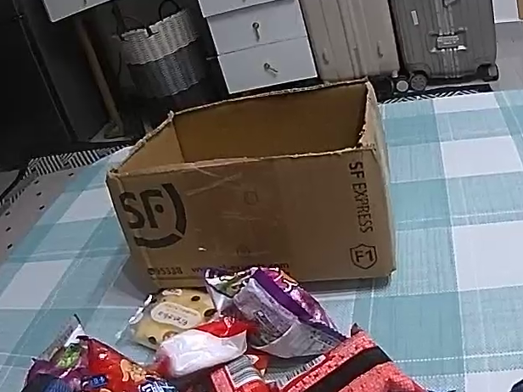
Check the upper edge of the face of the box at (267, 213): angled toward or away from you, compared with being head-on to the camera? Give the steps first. Normal (right, down, forward): x=-0.25, y=0.48, z=-0.84
Result: toward me
